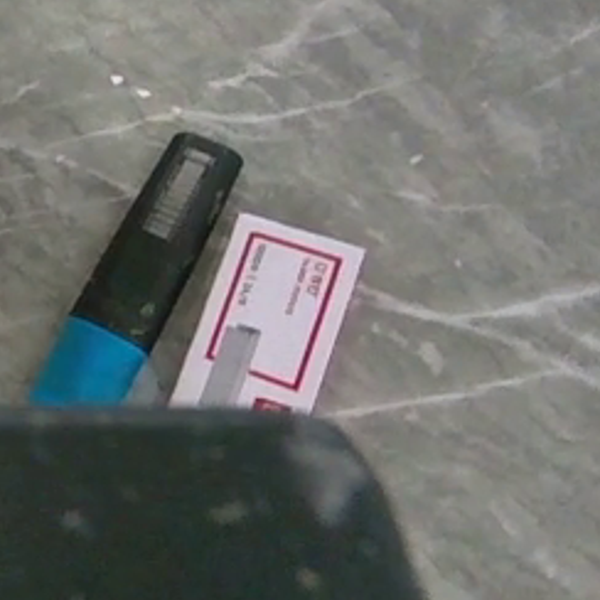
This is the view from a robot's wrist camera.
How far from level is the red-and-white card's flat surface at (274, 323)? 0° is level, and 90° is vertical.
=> 2 degrees
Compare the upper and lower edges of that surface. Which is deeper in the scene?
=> upper
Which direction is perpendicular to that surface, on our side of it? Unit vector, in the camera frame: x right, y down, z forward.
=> (0.07, -0.27, -0.96)
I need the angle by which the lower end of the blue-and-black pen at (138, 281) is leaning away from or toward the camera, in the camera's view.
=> toward by 17 degrees
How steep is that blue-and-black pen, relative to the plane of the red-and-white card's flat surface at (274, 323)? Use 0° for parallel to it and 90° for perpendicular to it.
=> 3 degrees
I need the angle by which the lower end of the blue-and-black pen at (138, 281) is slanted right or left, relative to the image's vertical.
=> left by 28 degrees
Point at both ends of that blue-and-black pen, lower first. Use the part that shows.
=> (64, 421) and (212, 141)
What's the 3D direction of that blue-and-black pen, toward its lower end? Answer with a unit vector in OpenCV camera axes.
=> (-0.40, 0.86, -0.32)
